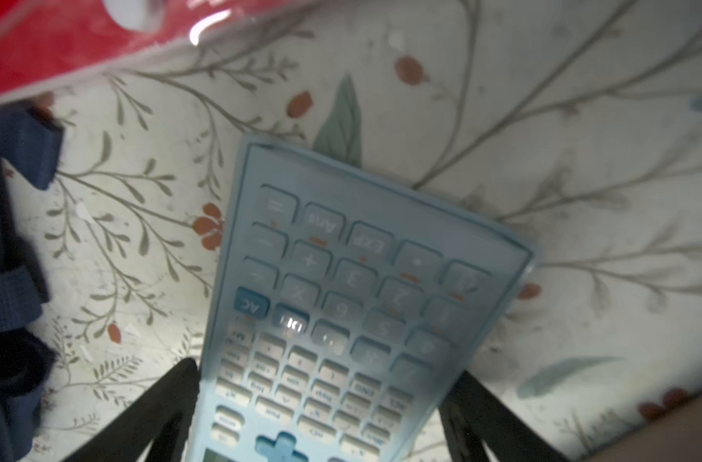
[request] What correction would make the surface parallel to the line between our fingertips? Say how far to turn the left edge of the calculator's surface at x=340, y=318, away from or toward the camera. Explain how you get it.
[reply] Normal (right, down, forward): (-0.03, 0.31, -0.95)
Line between the fingertips: (0.99, 0.00, 0.13)
Result: Turn it toward the camera by 9°.
